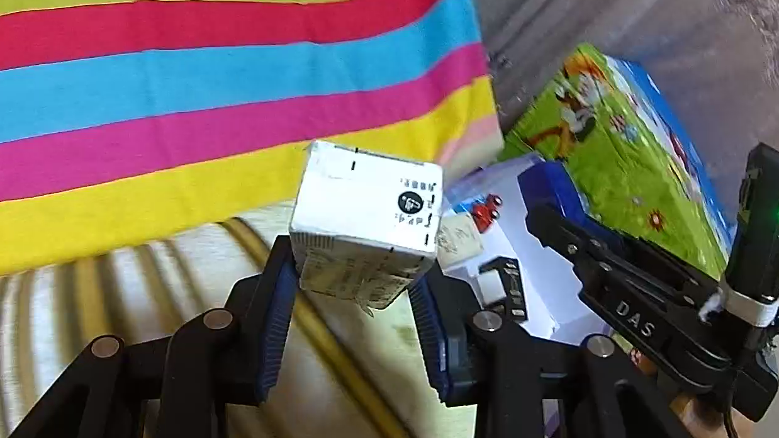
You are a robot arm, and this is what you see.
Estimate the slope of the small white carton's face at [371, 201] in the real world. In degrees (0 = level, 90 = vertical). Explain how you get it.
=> Normal (right, down, forward): (0.14, -0.33, -0.93)
Up: (0.53, -0.42, -0.74)
Result: 26 deg
